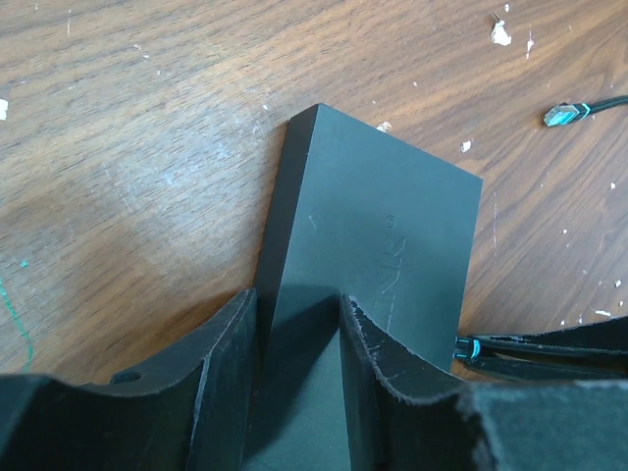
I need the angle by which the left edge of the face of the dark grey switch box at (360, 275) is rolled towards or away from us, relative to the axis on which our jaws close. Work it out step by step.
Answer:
Normal (right, down, forward): [0.45, 0.00, -0.90]
Line between the fingertips: [1.00, 0.00, 0.00]
Result: Towards by 26°
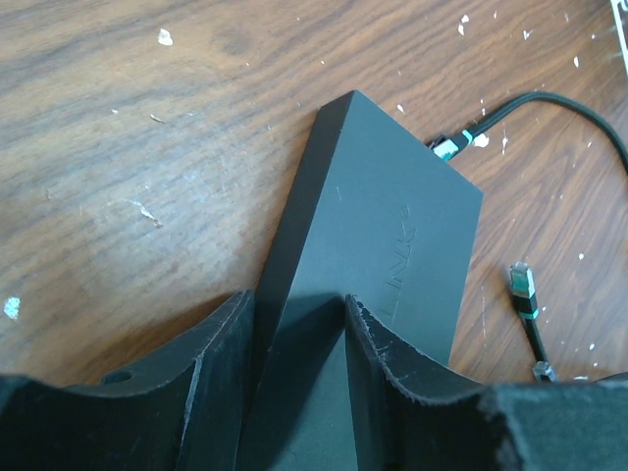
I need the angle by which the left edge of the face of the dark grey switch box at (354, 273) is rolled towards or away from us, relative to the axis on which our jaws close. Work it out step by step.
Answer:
Normal (right, down, forward): [0.55, -0.04, -0.83]
Line between the fingertips: [1.00, 0.00, 0.00]
Result: Towards by 33°
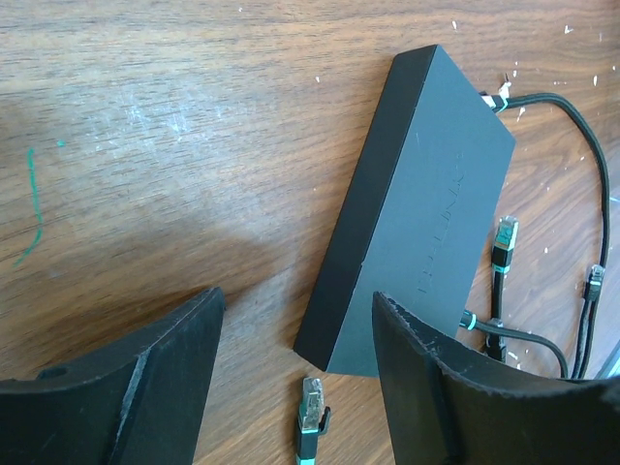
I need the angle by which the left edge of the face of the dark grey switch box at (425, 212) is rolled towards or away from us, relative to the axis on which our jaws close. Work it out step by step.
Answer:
Normal (right, down, forward): [0.61, 0.15, -0.78]
Line between the fingertips: [1.00, 0.00, 0.00]
Result: Towards by 38°
